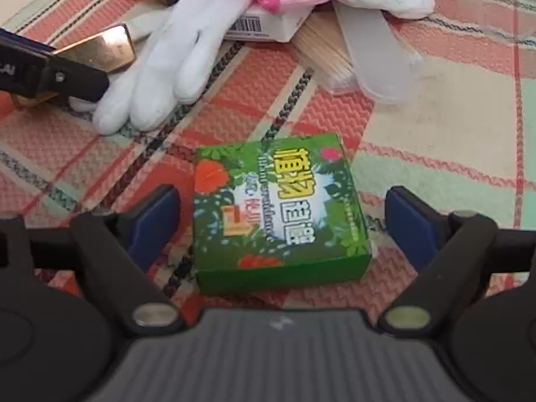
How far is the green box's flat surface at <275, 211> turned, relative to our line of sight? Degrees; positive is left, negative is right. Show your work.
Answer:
Normal (right, down, forward): [-0.09, -0.57, -0.82]
Result: 5
